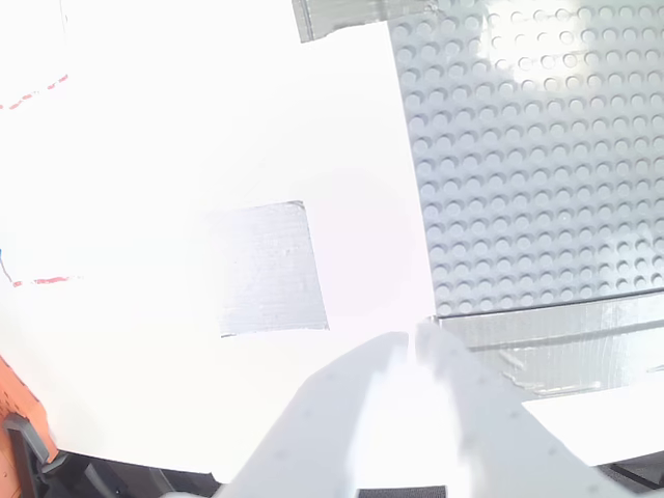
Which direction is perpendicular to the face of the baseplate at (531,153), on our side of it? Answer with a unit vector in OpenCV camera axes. x=-0.22, y=0.41, z=-0.88
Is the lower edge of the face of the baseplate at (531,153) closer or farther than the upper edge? farther
